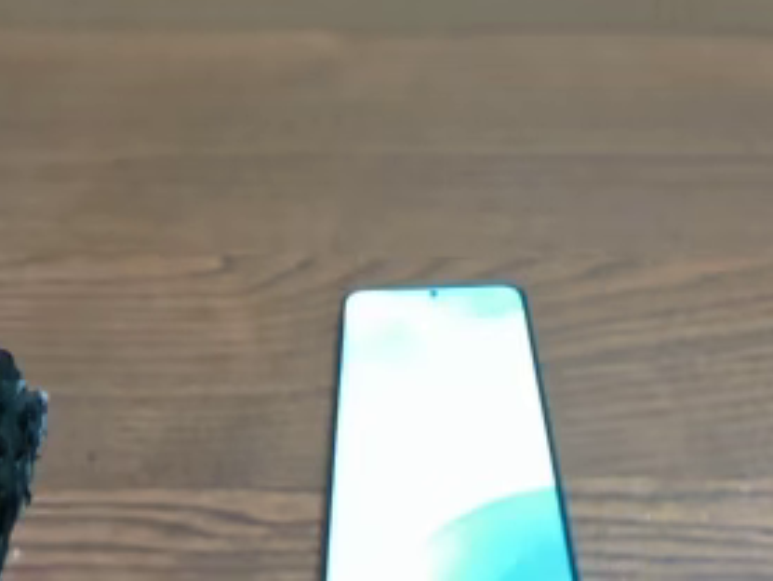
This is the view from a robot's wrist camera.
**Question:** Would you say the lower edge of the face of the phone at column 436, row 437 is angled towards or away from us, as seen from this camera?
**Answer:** towards us

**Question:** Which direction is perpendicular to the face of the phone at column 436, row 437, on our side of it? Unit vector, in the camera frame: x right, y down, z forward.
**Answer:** [-0.05, -0.76, -0.64]

